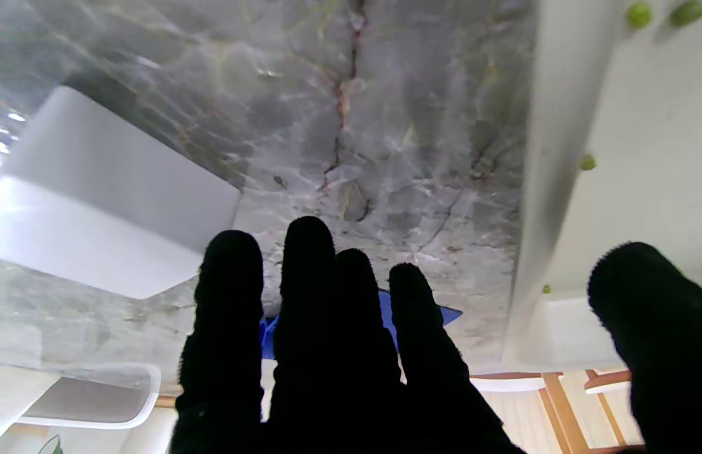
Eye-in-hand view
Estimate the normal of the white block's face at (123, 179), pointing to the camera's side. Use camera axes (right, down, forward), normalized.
x=0.75, y=-0.23, z=-0.62

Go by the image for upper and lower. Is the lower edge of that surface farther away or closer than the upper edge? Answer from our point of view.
closer

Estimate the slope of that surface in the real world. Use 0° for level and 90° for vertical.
83 deg

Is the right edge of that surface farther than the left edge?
yes

